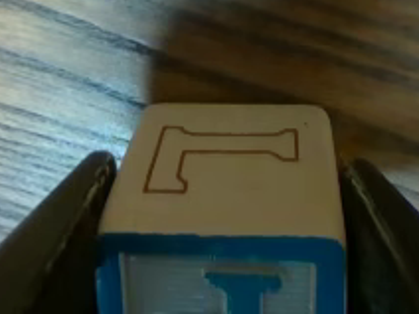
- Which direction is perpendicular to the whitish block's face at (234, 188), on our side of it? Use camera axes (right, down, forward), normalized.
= [-0.02, -0.82, -0.57]
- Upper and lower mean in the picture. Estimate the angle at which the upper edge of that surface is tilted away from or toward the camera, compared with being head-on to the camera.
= 53 degrees away
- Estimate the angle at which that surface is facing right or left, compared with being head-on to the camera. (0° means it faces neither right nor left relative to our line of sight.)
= 0 degrees
